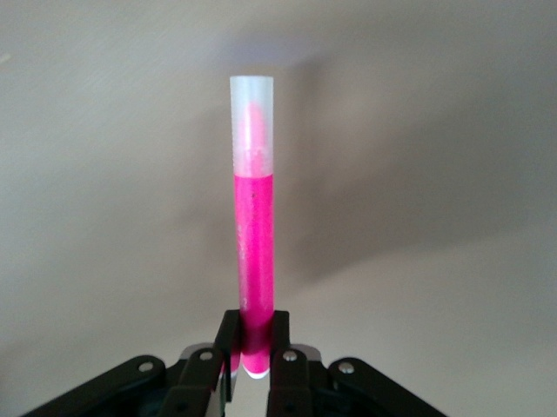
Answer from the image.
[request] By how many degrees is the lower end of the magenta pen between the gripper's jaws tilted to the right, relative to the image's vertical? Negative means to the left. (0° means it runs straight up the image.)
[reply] 2
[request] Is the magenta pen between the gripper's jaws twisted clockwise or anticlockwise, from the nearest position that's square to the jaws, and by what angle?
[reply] 0°.
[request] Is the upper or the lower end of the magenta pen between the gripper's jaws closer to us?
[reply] Upper.
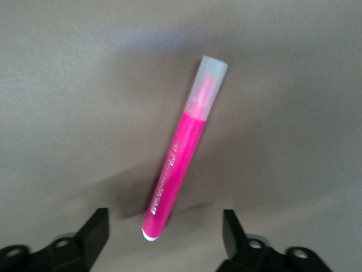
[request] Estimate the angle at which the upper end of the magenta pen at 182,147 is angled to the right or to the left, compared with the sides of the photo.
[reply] 20° right.
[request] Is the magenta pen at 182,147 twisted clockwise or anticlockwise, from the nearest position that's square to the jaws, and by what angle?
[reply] 20° clockwise.
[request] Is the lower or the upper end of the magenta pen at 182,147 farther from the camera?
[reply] Lower.
